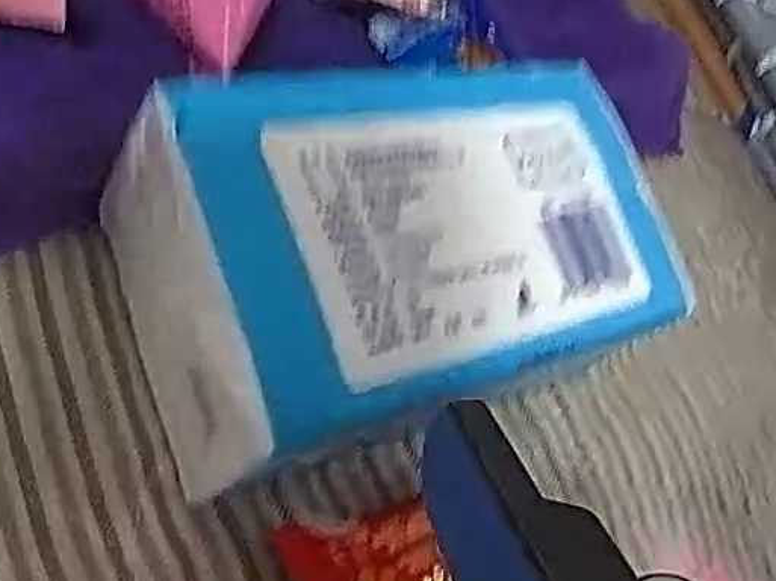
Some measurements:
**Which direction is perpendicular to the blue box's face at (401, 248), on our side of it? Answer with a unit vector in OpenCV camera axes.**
[0.52, -0.37, -0.77]

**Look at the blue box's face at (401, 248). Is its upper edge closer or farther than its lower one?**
farther

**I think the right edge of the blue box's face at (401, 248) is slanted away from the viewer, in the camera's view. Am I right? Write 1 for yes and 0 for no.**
1

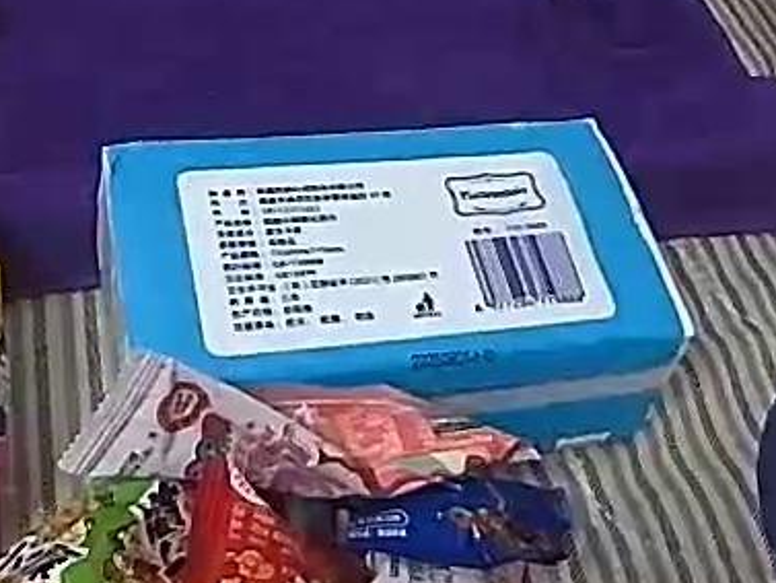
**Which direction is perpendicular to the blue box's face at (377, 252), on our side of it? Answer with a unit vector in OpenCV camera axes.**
[0.18, -0.61, -0.77]

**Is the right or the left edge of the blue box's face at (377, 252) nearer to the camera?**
left

